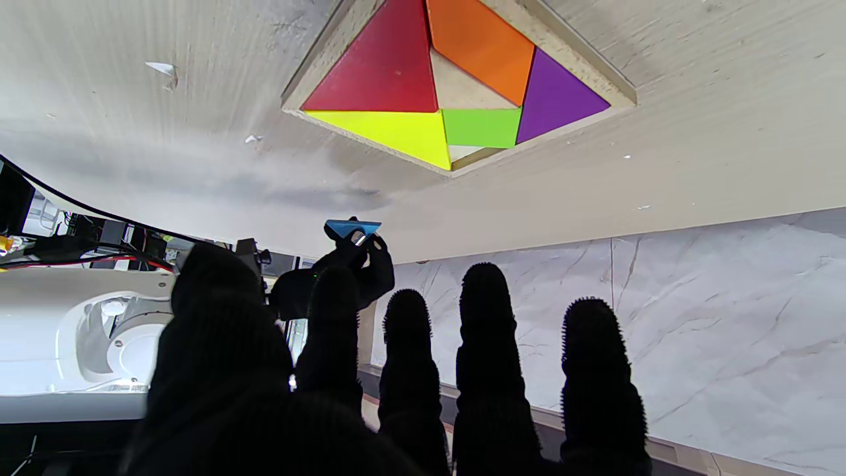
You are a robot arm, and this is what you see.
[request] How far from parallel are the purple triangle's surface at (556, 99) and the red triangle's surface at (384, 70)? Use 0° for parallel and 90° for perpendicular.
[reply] 1 degree
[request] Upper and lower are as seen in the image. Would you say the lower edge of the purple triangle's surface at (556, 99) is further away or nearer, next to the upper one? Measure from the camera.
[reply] Further away
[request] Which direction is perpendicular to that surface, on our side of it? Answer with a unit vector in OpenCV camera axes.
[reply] x=-0.09, y=0.97, z=-0.23
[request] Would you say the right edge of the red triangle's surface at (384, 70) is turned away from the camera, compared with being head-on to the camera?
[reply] Nope
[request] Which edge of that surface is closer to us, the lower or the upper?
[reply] The upper edge
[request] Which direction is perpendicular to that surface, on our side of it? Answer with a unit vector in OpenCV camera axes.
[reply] x=-0.11, y=0.97, z=-0.24
